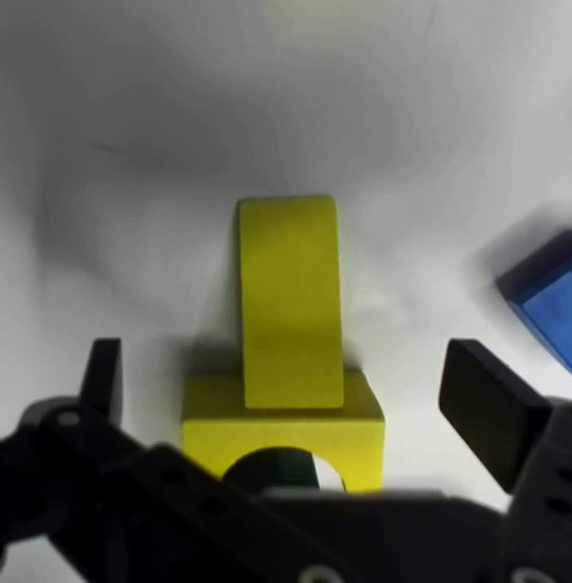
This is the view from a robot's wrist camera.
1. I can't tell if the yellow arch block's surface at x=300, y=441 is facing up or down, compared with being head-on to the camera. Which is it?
Down
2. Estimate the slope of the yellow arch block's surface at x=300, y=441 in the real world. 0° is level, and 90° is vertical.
4 degrees
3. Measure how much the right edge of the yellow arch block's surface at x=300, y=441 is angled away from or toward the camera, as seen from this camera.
Away by 6 degrees
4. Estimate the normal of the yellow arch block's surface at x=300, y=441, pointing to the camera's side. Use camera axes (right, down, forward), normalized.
(0.09, 0.27, -0.96)
